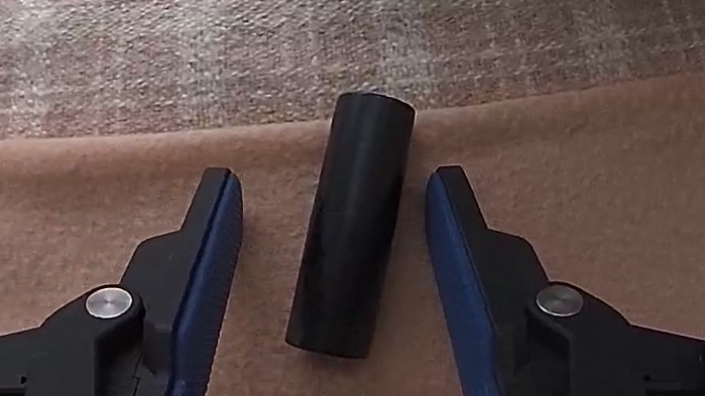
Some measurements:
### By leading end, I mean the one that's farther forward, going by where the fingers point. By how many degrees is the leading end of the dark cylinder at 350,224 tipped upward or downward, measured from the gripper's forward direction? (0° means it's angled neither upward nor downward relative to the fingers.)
up by 52 degrees

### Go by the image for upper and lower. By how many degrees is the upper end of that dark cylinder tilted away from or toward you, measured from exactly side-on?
away by 5 degrees

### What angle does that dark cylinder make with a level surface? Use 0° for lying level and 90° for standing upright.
3 degrees

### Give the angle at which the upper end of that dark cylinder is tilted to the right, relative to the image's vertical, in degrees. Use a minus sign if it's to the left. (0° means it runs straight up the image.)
11

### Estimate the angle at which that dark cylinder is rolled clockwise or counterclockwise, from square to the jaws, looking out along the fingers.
CW by 14 degrees

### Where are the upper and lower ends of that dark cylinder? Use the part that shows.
375,93 and 323,353

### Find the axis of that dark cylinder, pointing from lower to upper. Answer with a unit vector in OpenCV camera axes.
(0.19, -0.97, 0.13)

